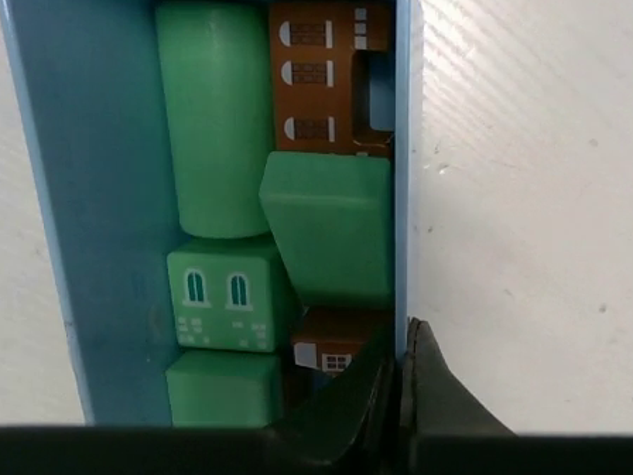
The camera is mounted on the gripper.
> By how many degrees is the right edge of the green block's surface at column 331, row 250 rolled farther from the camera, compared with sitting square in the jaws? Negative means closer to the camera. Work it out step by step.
Normal (right, down, forward): x=-0.20, y=0.71, z=-0.67
Line between the fingertips: x=0.98, y=0.00, z=-0.20
Result: -3
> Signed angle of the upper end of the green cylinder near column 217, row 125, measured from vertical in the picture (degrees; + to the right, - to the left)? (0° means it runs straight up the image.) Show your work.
Ends: upper column 212, row 0; lower column 221, row 238
Result: -2
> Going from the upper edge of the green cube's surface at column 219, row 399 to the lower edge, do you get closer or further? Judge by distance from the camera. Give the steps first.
Normal (right, down, forward): x=-0.20, y=0.28, z=-0.94
Result: Further
